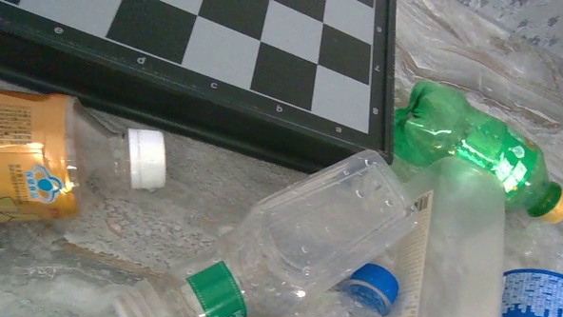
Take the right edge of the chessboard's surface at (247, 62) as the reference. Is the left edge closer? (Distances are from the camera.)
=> yes
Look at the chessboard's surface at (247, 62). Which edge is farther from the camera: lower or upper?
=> the upper edge
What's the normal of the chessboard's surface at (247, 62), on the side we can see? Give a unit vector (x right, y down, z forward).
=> [0.31, -0.48, -0.82]
